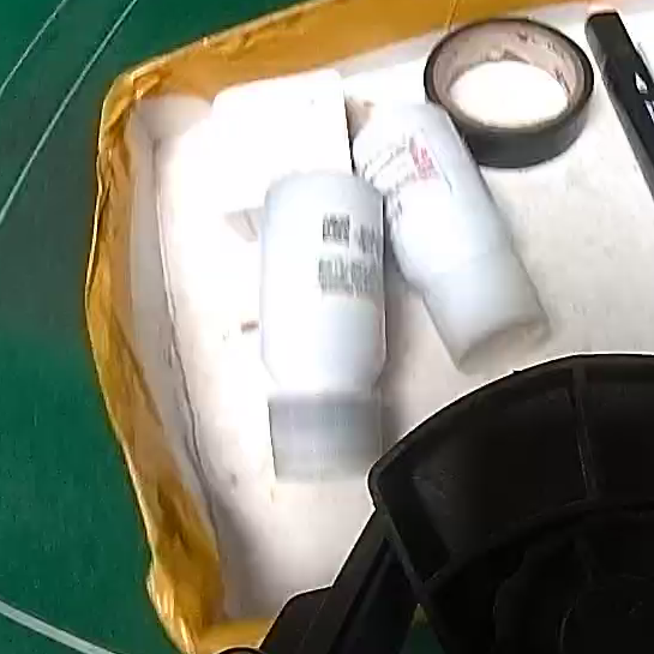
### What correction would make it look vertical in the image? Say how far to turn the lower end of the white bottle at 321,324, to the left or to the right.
turn it 1° right

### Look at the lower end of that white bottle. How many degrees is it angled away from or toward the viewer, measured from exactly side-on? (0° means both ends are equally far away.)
9° toward

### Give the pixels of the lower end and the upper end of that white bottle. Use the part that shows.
322,478 and 328,171

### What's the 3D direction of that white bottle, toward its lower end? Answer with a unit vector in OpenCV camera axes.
(-0.02, 0.99, -0.15)

